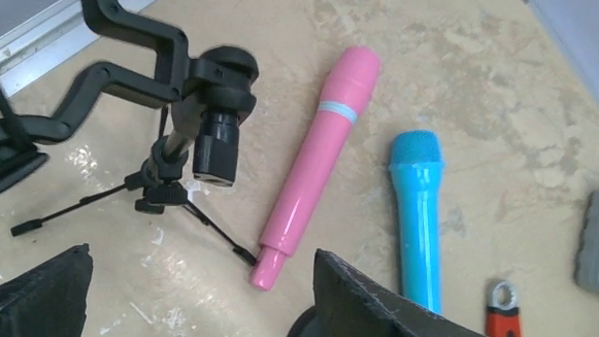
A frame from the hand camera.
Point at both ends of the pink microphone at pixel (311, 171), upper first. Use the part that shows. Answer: (366, 47) and (258, 288)
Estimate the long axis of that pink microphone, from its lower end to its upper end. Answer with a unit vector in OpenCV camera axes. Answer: x=0.40, y=-0.89, z=0.22
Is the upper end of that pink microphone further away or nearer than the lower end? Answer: Further away.
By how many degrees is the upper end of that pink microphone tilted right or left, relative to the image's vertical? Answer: Right by 24 degrees.
